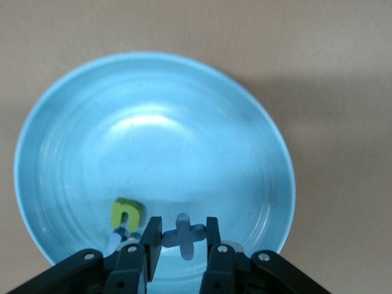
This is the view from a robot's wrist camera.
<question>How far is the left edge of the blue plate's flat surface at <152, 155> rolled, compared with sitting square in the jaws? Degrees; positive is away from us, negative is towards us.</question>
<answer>3</answer>
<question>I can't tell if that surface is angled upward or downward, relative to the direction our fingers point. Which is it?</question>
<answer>downward</answer>
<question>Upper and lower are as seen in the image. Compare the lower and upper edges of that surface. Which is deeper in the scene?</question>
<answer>the lower edge</answer>
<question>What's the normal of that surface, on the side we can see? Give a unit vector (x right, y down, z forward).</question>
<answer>x=-0.05, y=0.24, z=-0.97</answer>
